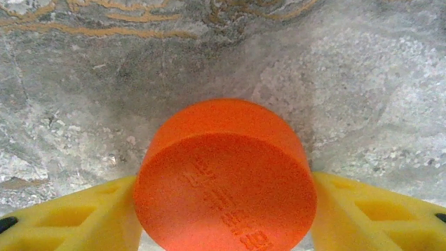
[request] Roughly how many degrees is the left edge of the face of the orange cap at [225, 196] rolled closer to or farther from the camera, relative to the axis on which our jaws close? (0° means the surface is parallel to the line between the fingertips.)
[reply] farther from the camera by 2°
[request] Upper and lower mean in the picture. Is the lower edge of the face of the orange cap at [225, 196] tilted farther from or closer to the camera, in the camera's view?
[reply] farther from the camera
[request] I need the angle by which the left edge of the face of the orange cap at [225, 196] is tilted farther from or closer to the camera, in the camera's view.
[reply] farther from the camera by 2°
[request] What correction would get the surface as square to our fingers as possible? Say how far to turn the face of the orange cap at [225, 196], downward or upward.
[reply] turn it downward by 5°
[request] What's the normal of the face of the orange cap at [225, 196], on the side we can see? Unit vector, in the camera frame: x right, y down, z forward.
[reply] [-0.03, 0.49, -0.87]
